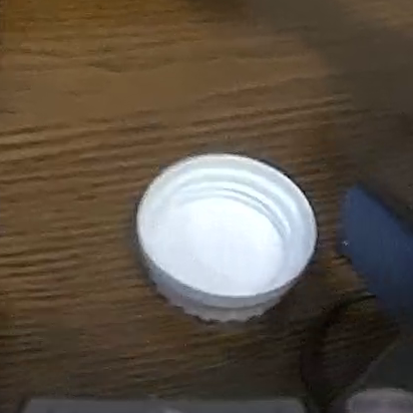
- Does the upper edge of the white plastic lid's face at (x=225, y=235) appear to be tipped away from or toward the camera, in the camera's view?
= away from the camera
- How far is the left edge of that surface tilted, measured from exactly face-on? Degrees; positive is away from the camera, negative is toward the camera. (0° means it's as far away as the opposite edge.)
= -5
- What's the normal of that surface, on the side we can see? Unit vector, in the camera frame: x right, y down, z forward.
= x=0.05, y=-0.56, z=-0.83
